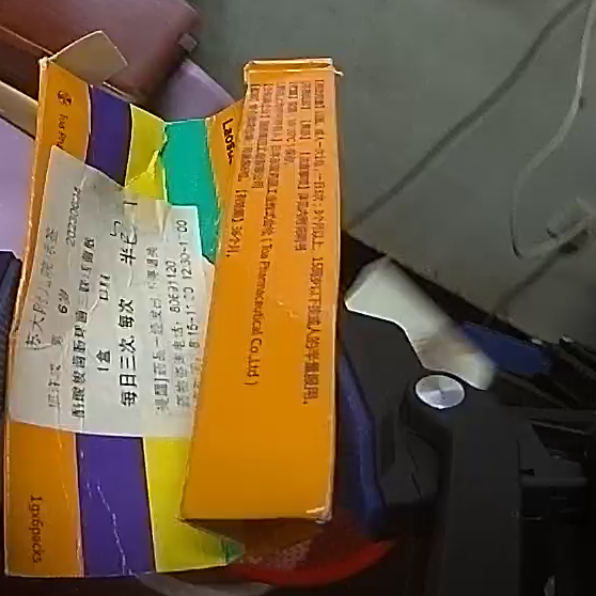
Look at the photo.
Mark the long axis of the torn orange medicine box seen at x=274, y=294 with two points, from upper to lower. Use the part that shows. x=288, y=57 and x=247, y=528
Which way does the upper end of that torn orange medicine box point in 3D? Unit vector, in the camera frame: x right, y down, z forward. [0.04, -0.85, 0.52]
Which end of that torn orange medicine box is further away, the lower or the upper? The upper end
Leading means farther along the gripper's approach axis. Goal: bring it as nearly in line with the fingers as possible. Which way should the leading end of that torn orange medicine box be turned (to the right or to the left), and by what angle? Turn it to the left by 12°
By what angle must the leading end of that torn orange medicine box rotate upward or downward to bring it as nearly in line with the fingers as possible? Turn it downward by 27°
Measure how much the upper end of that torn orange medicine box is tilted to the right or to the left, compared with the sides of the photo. To the right by 5°
